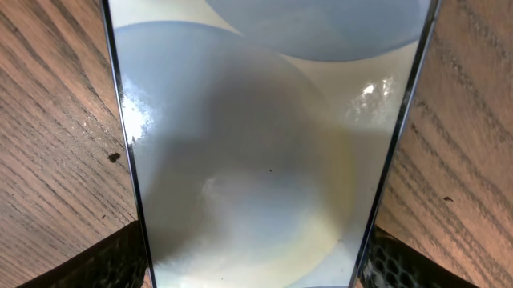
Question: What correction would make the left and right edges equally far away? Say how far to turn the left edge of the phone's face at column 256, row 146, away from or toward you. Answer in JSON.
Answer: {"turn": "toward", "degrees": 2}

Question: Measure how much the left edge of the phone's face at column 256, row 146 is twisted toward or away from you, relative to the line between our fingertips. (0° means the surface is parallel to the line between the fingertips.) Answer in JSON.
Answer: {"direction": "away", "degrees": 1}

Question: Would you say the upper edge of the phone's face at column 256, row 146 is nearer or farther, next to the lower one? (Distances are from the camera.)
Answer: nearer

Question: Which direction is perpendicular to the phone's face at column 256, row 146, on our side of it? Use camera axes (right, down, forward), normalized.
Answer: x=-0.03, y=0.36, z=-0.93

